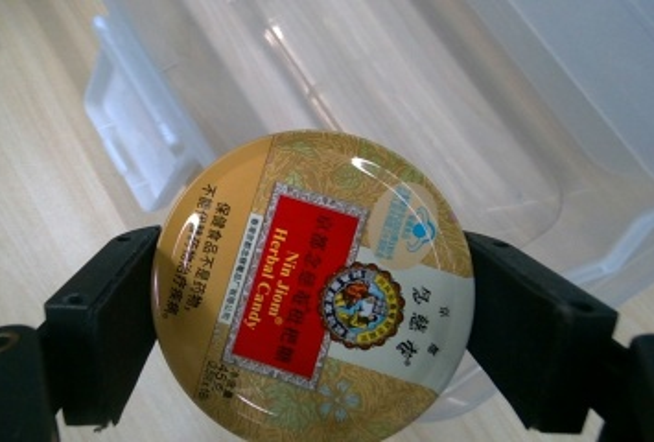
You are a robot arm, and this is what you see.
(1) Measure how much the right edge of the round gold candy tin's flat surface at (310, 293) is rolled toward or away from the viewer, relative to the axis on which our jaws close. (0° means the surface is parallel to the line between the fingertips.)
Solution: toward by 3°
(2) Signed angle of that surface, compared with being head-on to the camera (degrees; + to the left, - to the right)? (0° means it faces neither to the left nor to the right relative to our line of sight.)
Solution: -4
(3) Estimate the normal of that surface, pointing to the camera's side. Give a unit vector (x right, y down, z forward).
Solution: x=0.11, y=-0.06, z=-0.99
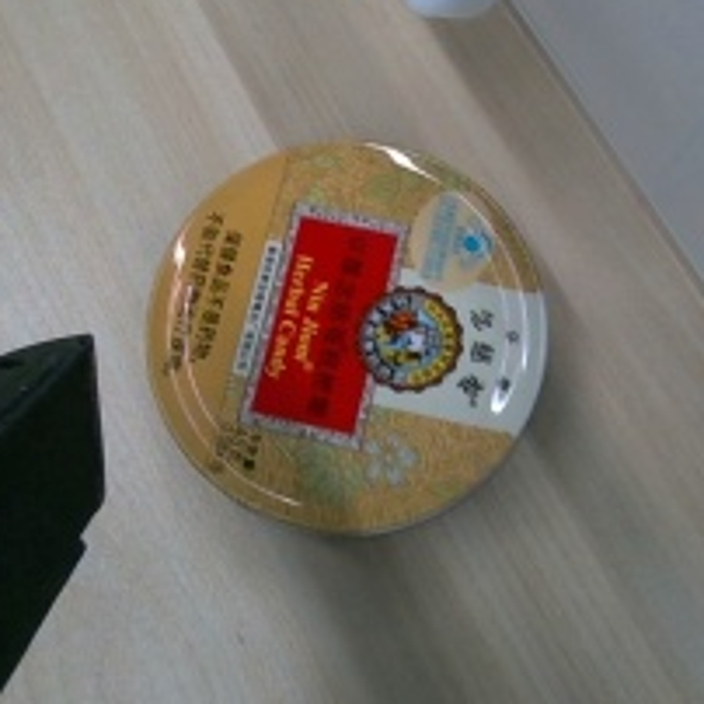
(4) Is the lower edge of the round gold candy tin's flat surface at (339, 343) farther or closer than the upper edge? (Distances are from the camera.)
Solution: closer
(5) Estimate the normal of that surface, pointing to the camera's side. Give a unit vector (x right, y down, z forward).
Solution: x=-0.03, y=-0.19, z=-0.98
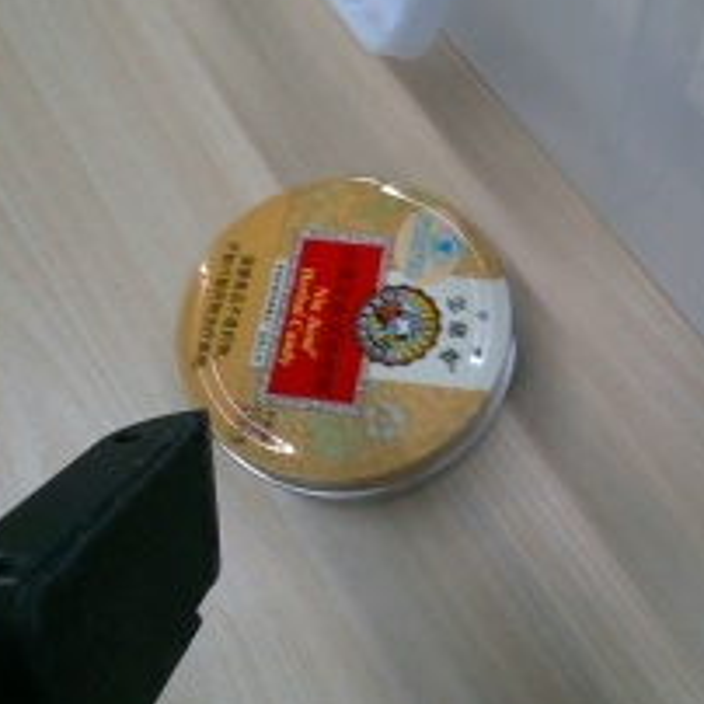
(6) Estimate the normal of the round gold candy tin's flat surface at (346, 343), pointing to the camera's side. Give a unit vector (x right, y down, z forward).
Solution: x=-0.17, y=-0.40, z=-0.90
